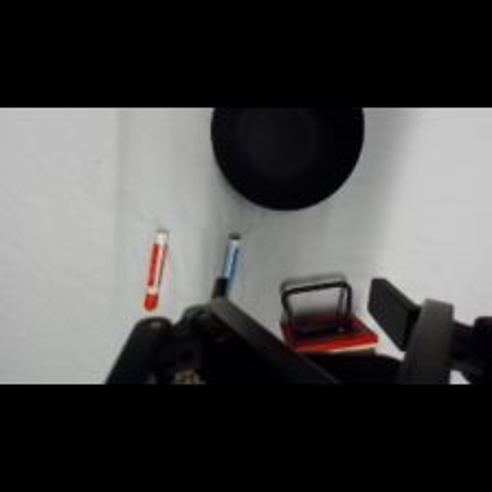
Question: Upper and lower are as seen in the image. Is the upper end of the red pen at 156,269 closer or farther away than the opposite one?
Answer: closer

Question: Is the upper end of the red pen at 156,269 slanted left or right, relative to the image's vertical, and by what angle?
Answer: right by 10°

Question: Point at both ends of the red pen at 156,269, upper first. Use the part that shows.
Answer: 163,229 and 149,310

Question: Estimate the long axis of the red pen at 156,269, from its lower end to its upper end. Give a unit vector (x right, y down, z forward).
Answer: (0.22, -0.97, -0.13)

